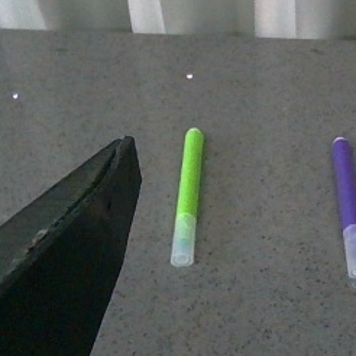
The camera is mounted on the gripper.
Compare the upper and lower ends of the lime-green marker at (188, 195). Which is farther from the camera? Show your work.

Ends: upper (194, 128); lower (181, 265)
Axis, lower to upper (right, down, forward): [0.07, -0.72, 0.69]
Result: Upper.

